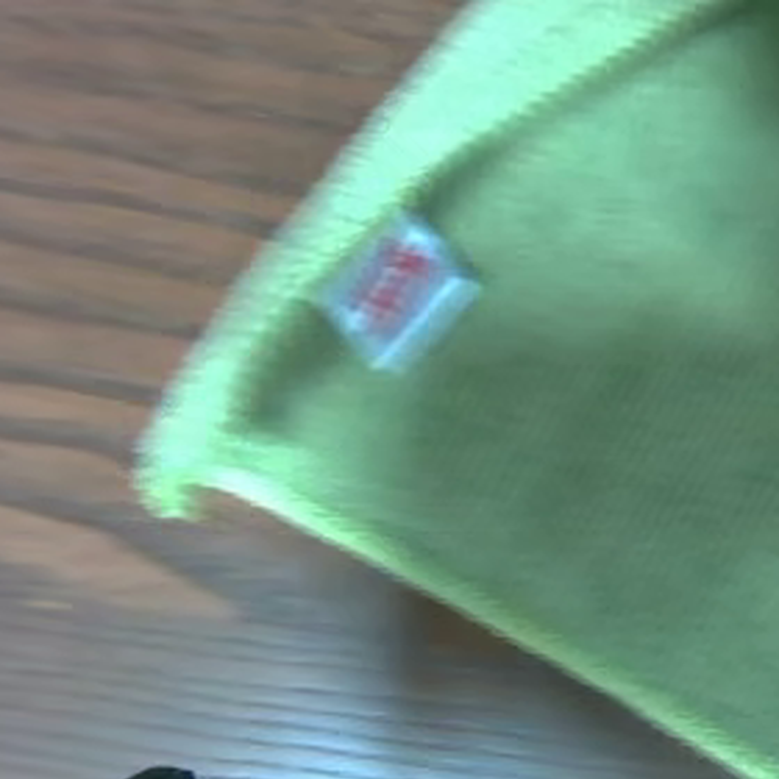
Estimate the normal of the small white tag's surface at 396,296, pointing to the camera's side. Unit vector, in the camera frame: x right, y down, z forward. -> x=-0.22, y=-0.15, z=-0.97
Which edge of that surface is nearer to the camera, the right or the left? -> the right edge
